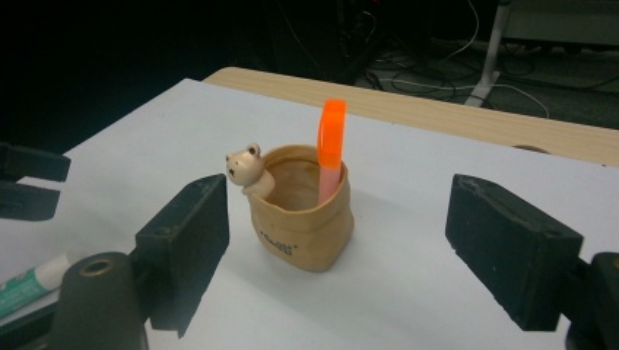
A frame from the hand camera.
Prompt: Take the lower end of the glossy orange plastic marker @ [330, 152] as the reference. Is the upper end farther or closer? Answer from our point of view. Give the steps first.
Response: Ends: upper [333, 99]; lower [327, 204]
Axis, lower to upper (right, down, forward): (0.01, -0.83, -0.56)
Result: closer

